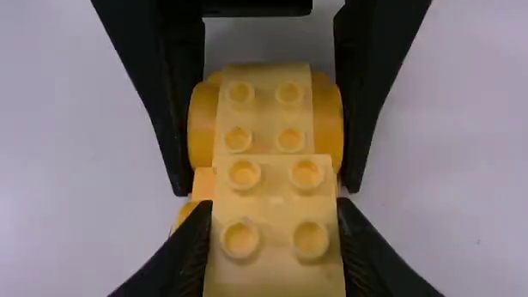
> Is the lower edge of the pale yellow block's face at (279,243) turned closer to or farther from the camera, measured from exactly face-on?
closer
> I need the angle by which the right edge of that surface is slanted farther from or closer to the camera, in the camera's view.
0 degrees
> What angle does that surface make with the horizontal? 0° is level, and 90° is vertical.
4 degrees
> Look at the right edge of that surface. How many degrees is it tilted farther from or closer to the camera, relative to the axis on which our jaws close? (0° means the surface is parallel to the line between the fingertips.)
0 degrees
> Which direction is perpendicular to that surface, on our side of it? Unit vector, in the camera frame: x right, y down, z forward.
[-0.04, -0.42, -0.91]
